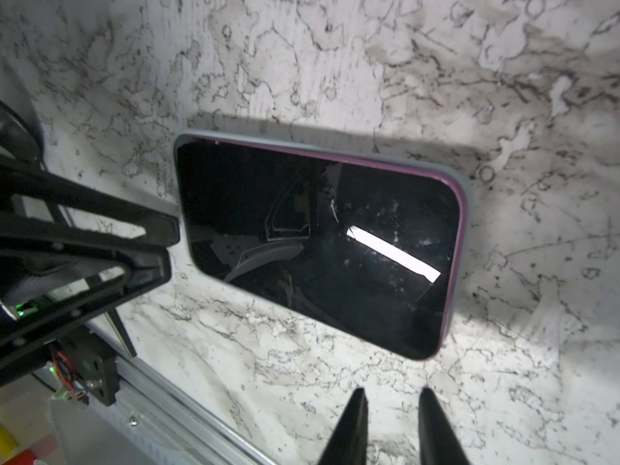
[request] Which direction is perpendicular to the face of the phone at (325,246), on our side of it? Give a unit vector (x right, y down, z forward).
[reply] x=-0.64, y=0.26, z=-0.73
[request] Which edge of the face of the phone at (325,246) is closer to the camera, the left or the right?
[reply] the right edge
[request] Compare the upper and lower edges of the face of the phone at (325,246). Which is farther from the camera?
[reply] the lower edge
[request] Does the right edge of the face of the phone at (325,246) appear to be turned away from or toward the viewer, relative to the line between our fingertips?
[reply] toward the viewer
